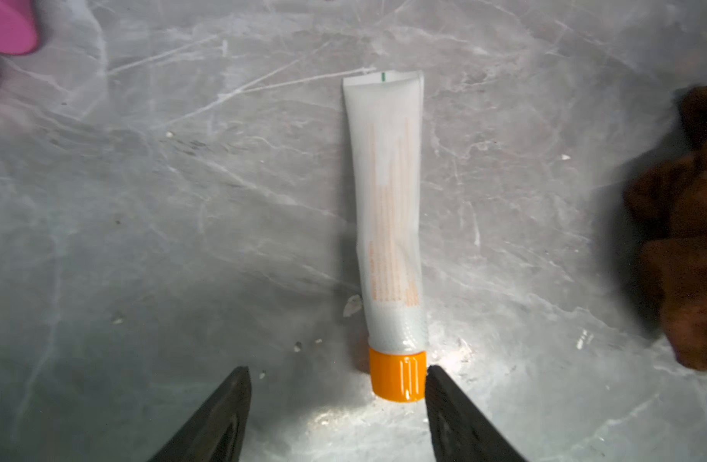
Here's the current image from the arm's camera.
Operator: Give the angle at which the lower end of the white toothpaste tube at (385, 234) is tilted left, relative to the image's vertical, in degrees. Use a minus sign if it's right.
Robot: -7
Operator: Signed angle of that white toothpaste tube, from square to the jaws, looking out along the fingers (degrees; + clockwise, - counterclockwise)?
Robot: -6
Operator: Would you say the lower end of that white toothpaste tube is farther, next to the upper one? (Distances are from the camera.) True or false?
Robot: false
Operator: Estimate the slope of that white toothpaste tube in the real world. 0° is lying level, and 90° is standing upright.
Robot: 6°
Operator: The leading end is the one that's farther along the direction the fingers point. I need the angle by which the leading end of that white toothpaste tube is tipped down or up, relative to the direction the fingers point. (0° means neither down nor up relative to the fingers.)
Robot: up by 49°
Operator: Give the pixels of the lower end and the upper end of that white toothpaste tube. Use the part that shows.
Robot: (404, 401) and (366, 73)
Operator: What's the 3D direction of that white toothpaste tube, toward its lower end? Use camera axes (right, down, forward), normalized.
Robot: [0.09, 0.96, -0.25]
